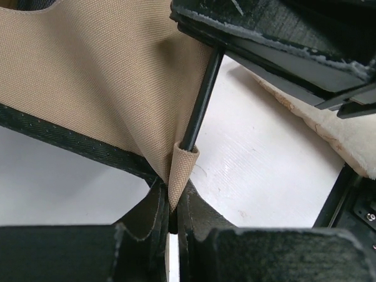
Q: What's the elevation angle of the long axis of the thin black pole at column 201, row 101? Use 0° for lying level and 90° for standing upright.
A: 26°
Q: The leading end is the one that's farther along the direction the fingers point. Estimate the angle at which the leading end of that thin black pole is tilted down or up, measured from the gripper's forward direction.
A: up by 39°
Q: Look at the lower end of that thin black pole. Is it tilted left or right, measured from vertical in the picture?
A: left
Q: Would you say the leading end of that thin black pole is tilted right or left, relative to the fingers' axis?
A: right
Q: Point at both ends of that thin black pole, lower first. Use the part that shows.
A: column 185, row 150 and column 219, row 47
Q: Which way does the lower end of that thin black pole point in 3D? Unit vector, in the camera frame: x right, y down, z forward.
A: [-0.32, 0.95, -0.06]
